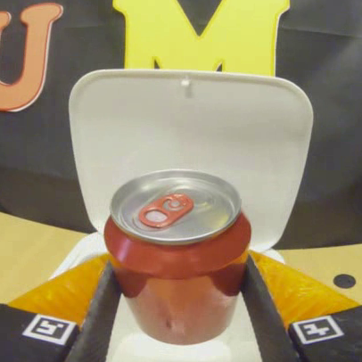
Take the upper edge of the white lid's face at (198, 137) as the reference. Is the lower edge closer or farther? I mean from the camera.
farther
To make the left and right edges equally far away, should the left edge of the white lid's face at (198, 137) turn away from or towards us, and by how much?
turn it 6° towards us
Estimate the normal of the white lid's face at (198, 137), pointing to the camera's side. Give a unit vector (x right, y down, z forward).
(-0.15, 0.51, -0.85)
